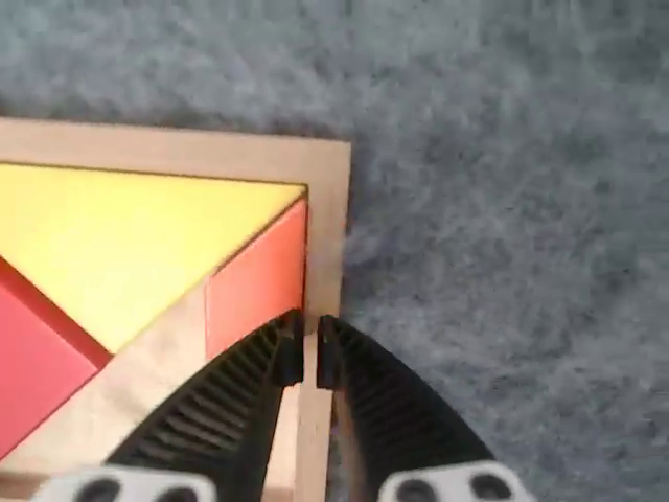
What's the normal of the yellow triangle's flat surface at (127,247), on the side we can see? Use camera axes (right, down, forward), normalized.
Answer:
x=-0.05, y=0.31, z=-0.95
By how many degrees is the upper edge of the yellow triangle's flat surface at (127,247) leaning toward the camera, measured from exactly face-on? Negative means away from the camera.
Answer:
19
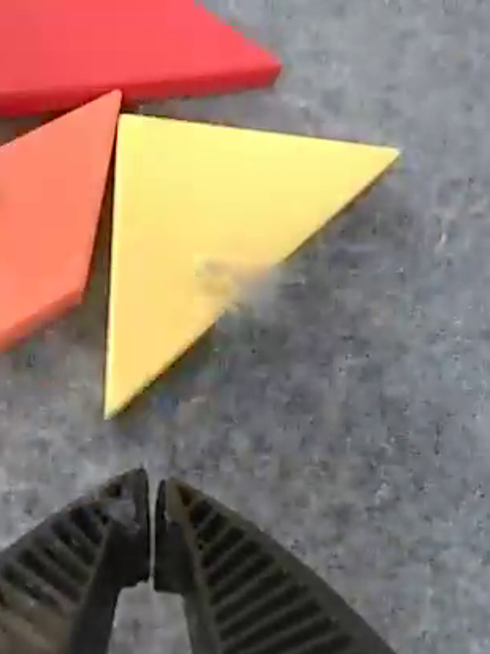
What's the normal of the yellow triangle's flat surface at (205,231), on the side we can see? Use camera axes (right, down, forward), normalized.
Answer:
x=0.28, y=-0.27, z=-0.92
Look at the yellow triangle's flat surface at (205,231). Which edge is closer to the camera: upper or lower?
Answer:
Lower.
